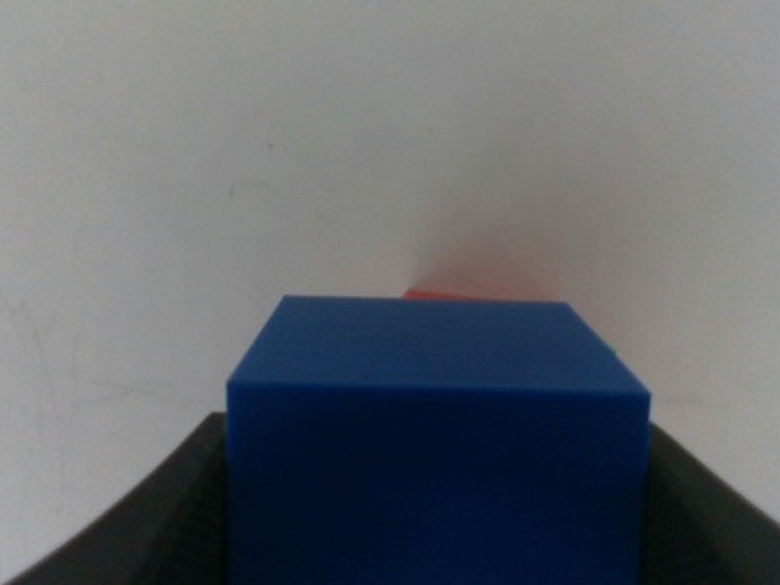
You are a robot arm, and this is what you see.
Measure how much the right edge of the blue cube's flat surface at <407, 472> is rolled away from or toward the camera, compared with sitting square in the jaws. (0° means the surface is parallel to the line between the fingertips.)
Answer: Away from the camera by 4°.
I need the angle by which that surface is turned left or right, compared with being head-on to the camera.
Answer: Right by 6°.
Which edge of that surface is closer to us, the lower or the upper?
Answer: The upper edge.
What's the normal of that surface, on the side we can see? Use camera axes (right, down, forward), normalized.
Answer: [0.07, 0.09, -0.99]
